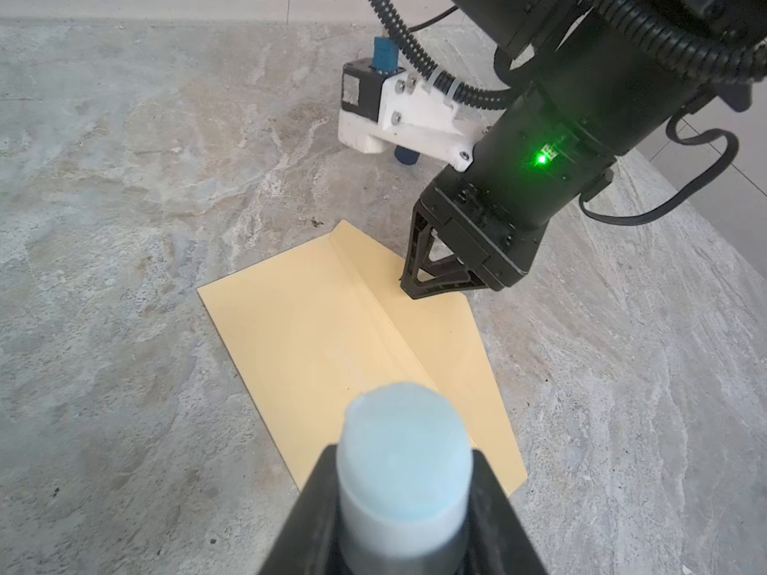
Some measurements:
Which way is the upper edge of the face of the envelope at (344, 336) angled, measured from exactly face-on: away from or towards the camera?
Away
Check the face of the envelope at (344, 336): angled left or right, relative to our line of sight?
Right
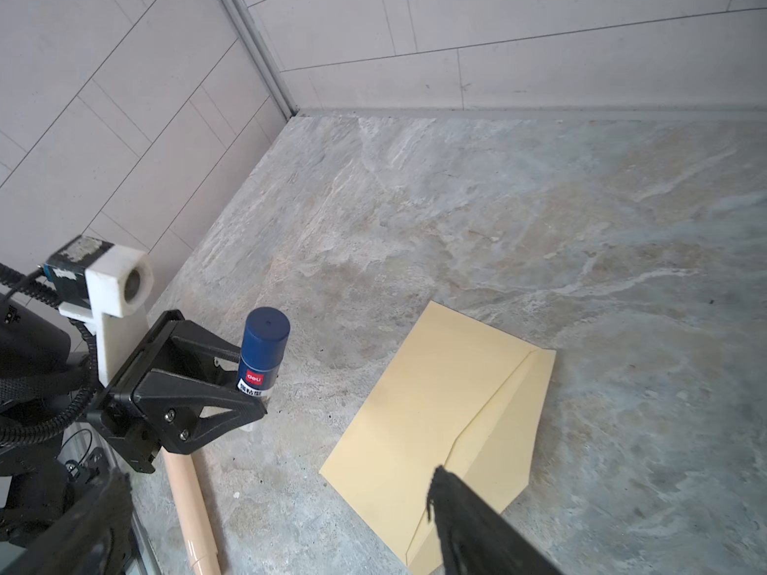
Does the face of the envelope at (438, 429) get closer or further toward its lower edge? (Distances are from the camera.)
Closer
